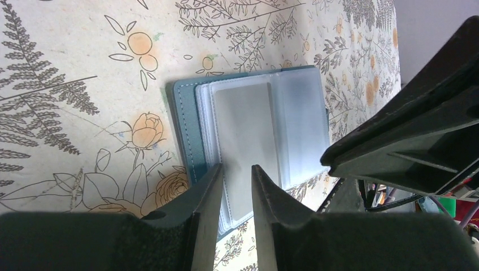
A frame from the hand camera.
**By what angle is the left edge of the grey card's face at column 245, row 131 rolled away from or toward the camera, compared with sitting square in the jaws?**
Toward the camera by 43°

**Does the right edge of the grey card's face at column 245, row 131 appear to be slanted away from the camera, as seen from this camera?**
Yep

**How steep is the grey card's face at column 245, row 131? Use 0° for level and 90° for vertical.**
3°

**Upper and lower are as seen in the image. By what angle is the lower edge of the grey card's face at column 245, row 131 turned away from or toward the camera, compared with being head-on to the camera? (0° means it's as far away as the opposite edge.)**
Toward the camera by 1°

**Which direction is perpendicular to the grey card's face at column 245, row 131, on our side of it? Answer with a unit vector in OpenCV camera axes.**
x=0.68, y=0.00, z=-0.73

